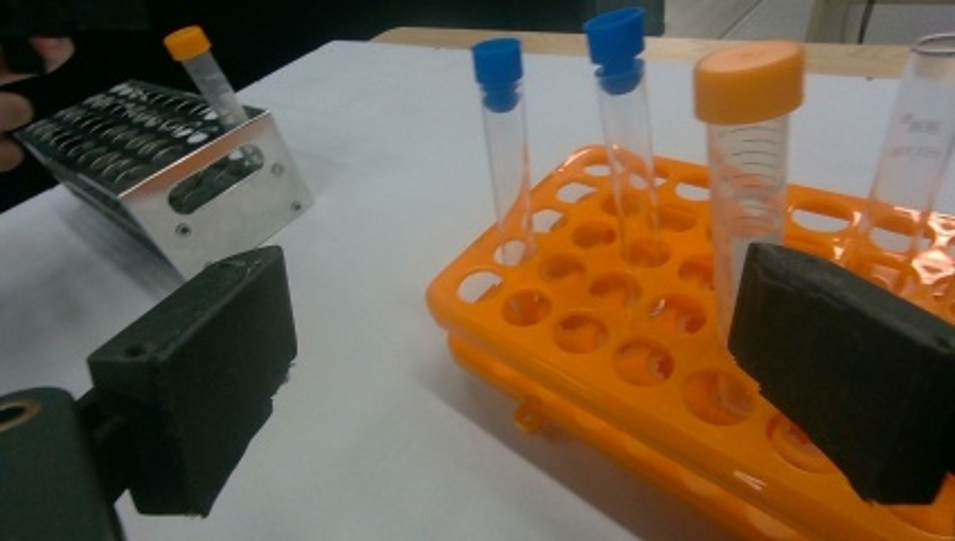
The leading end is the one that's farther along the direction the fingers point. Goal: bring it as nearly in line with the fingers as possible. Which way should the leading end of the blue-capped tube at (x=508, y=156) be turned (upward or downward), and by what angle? turn it up by 70°
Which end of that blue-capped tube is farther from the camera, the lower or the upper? lower
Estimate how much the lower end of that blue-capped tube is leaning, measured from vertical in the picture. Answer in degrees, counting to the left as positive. -6
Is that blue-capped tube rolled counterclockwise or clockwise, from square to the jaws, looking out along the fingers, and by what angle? CCW by 9°
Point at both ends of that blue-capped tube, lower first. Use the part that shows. (x=519, y=264) and (x=495, y=38)
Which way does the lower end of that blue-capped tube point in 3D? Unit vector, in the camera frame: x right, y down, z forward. [0.14, 0.78, 0.61]
